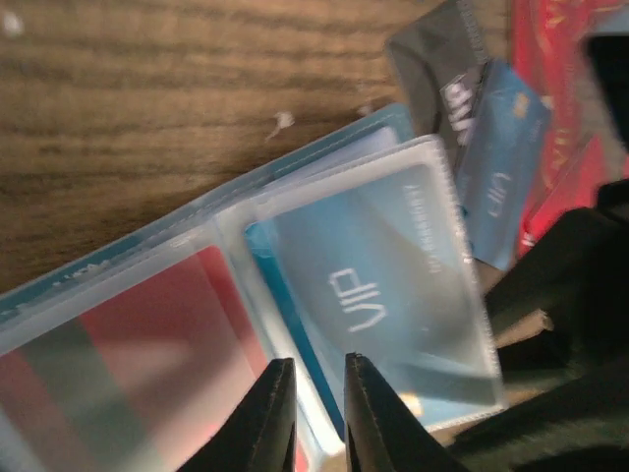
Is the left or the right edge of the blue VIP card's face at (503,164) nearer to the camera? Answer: the left edge
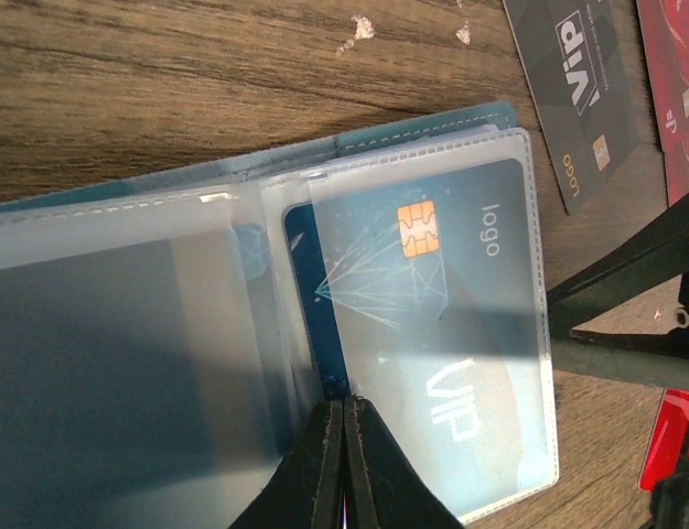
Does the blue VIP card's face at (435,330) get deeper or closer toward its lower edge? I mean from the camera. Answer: deeper
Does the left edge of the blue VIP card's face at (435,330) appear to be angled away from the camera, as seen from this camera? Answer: no
